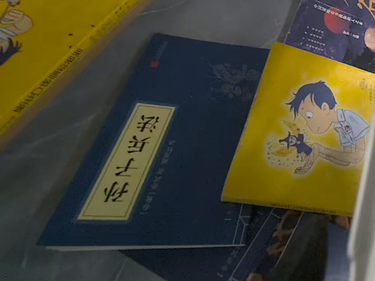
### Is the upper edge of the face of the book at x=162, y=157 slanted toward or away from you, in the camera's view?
Away from me.

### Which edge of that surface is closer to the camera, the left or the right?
The right edge.

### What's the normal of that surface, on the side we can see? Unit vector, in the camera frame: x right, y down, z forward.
(-0.21, -0.38, -0.90)

